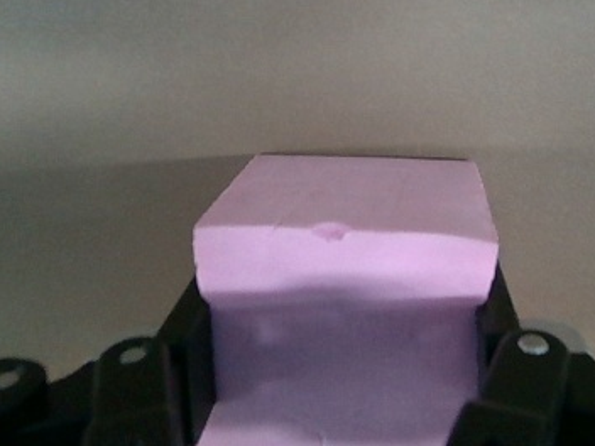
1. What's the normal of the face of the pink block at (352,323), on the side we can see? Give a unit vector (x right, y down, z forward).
[-0.14, 0.42, -0.90]
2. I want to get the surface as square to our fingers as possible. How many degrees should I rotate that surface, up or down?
turn it 3° up
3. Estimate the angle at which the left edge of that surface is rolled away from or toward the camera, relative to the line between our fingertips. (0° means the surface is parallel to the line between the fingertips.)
1° away from the camera
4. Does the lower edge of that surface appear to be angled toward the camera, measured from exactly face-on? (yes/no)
no
